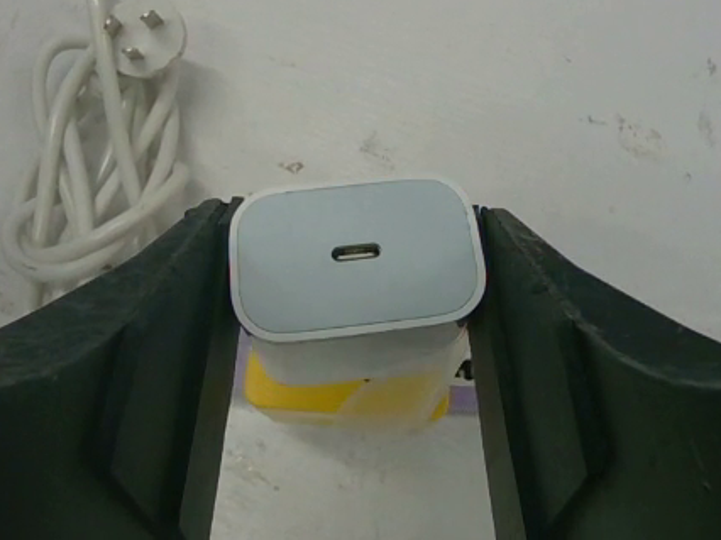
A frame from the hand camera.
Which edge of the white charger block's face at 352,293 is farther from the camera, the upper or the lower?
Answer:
The upper edge
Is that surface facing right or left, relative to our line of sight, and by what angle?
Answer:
0°
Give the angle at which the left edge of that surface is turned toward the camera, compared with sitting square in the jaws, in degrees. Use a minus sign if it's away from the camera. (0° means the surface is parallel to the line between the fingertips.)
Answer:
1
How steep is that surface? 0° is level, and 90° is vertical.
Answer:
3°
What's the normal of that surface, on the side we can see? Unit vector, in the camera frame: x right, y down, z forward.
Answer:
[0.01, -0.19, -0.98]
